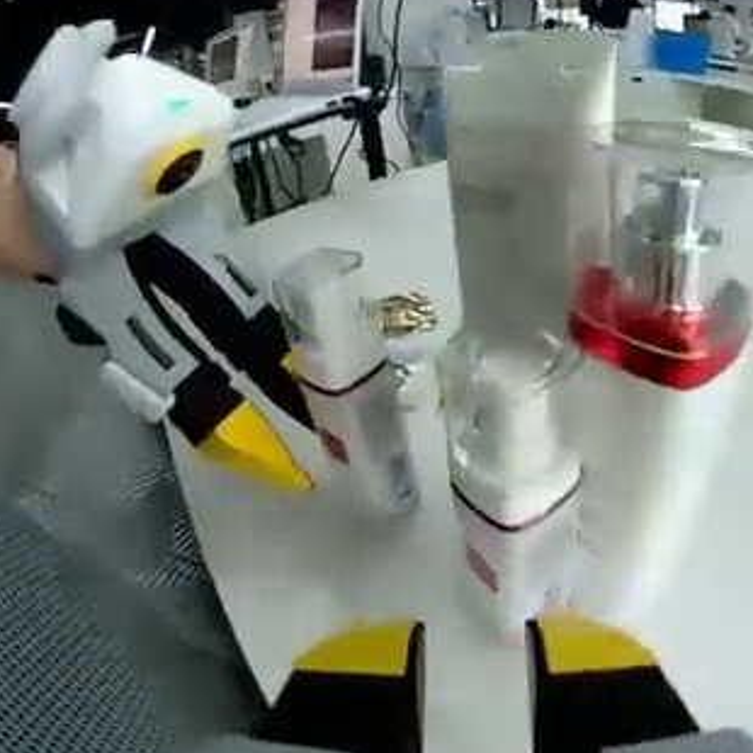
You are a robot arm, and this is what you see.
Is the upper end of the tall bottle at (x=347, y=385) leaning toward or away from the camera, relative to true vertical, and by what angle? 1° toward
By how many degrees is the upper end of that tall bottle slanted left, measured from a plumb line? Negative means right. 1
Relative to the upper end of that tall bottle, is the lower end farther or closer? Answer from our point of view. Farther
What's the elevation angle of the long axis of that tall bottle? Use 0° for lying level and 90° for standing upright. 88°
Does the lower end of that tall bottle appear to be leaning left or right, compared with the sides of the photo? Right
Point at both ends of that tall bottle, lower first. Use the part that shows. (x=396, y=515) and (x=305, y=253)
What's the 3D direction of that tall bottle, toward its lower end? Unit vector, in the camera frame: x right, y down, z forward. x=0.24, y=0.77, z=0.59
